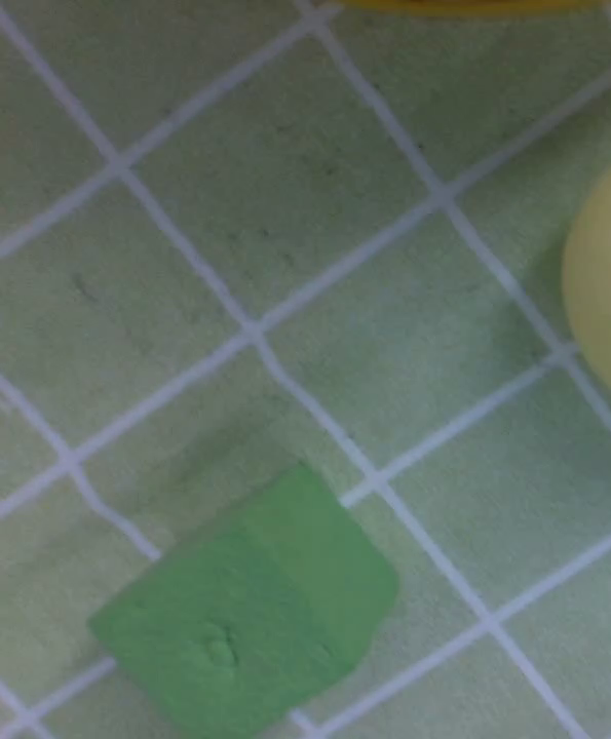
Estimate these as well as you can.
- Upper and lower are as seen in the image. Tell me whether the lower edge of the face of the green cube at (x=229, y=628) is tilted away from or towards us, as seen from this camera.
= Away from us.
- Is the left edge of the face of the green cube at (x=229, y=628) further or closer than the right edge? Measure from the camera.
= Further.
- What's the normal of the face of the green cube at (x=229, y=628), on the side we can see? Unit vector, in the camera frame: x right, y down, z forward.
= (-0.32, 0.20, -0.93)
